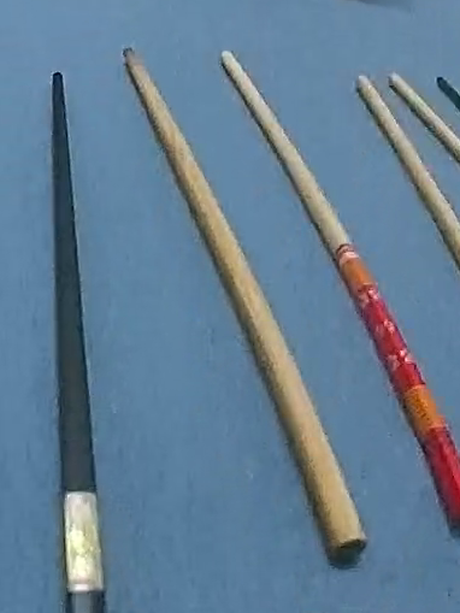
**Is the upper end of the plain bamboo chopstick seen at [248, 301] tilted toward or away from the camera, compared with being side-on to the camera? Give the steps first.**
Ends: upper [124, 53]; lower [354, 558]
Axis, lower to upper (right, down, forward): [-0.27, -0.65, 0.71]
Result: away

